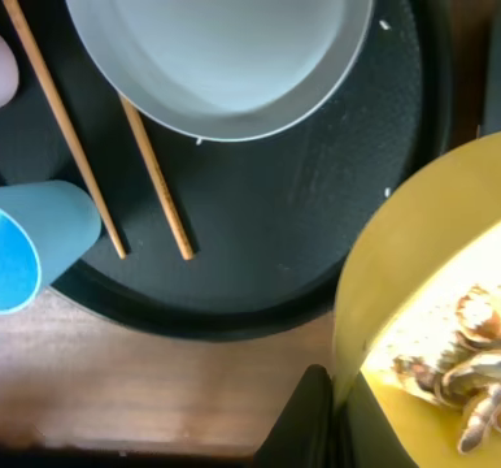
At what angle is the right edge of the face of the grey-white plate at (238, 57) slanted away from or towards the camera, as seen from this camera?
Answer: Towards by 17°
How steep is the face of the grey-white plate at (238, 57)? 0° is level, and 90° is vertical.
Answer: 2°
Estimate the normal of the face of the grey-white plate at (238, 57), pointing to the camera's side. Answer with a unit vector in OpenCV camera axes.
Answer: x=-0.27, y=0.34, z=-0.90
